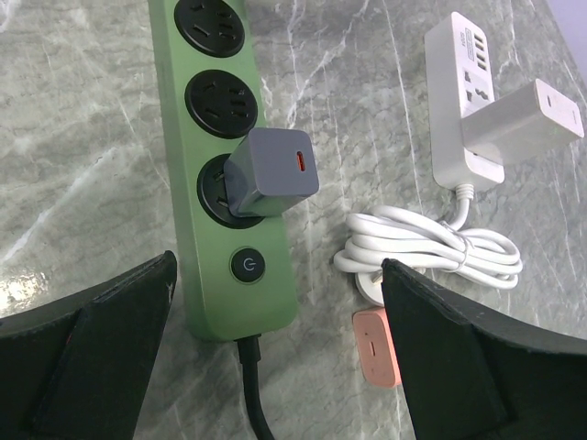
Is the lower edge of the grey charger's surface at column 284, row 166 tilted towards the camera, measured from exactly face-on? yes
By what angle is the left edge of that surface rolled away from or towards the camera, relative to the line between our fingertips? 28° towards
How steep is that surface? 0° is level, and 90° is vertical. 2°
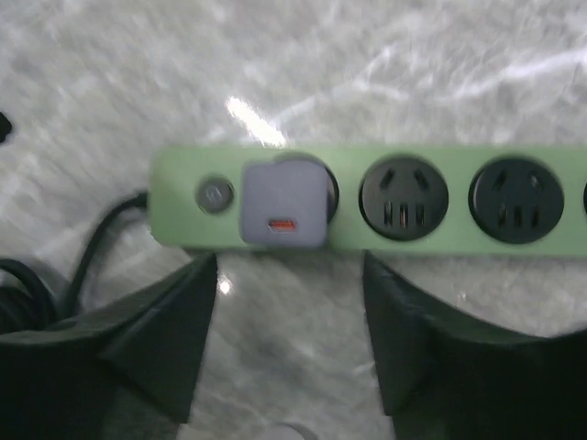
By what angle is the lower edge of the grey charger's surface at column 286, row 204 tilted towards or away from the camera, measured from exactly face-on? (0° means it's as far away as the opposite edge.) 6° towards
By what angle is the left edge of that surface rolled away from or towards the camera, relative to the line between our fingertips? 7° away
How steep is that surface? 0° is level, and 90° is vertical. 2°
